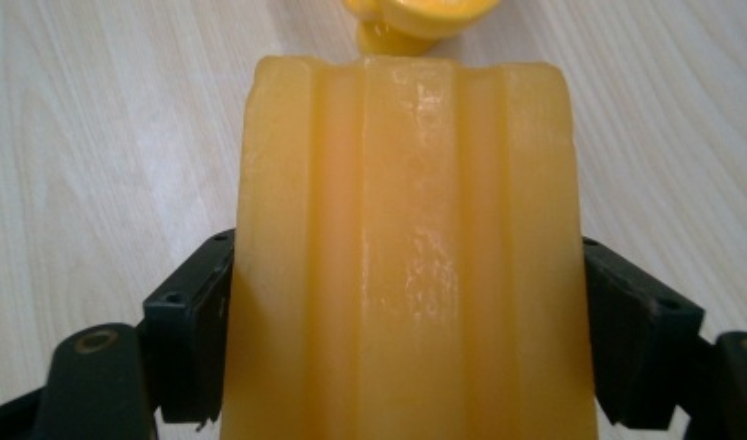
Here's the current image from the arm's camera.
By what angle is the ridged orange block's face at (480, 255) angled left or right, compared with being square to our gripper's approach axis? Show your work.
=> Normal (right, down, forward): (0.03, -0.16, -0.99)
Fingers: (-0.04, -0.31, 0.95)
Result: 1° left
